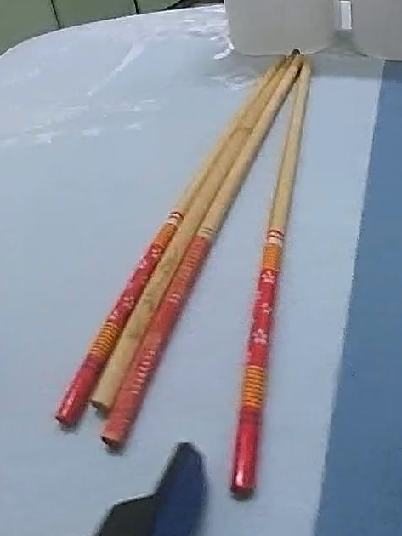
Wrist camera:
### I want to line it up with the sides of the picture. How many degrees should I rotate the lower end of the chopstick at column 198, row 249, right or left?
turn it 26° right

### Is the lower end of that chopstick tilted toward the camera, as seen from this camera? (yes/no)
yes

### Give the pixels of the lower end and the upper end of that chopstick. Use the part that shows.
column 109, row 448 and column 302, row 58

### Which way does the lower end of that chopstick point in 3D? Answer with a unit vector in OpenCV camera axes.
[-0.34, 0.72, -0.61]

